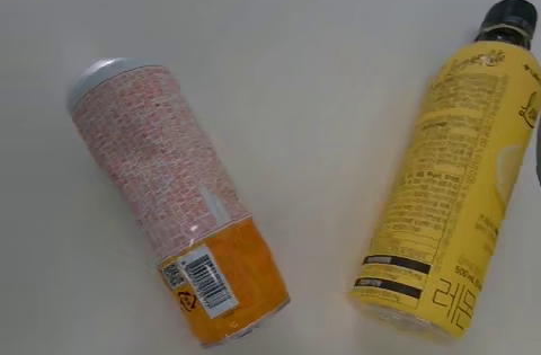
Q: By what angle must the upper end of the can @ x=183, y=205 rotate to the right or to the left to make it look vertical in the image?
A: Turn it 29° right.
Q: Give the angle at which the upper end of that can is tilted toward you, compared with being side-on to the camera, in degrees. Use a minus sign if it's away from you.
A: -10
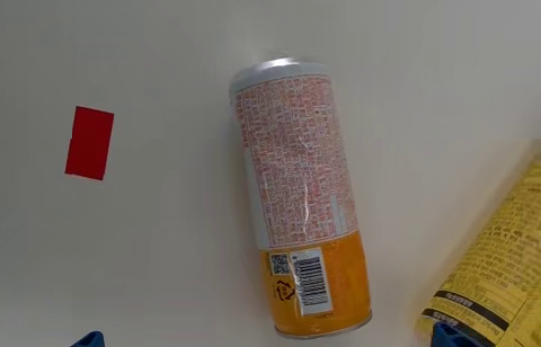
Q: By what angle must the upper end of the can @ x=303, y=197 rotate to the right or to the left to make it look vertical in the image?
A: Turn it 12° right.
